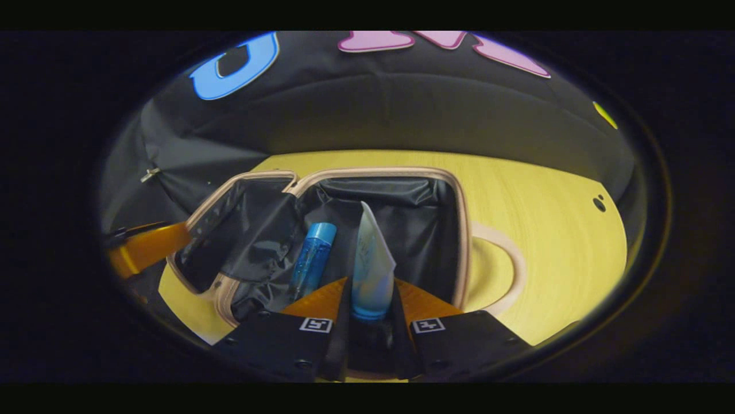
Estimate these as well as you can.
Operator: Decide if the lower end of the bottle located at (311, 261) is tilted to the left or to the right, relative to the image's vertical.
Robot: left
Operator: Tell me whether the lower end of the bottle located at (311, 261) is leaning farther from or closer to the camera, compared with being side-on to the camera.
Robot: closer
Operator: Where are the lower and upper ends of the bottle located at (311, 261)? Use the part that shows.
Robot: (301, 301) and (324, 221)
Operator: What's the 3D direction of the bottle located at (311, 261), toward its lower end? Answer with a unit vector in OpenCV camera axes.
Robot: [-0.16, 0.83, -0.54]
